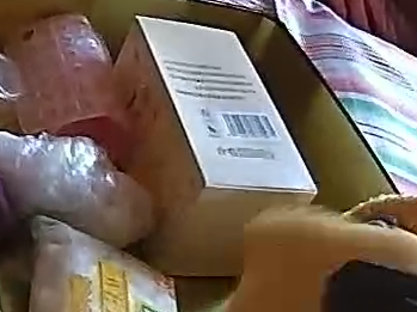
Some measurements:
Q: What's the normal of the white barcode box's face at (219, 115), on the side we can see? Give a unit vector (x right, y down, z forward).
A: x=0.39, y=-0.69, z=-0.61
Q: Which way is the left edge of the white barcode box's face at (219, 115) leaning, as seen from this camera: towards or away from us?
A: towards
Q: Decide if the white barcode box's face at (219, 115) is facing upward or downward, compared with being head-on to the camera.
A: up
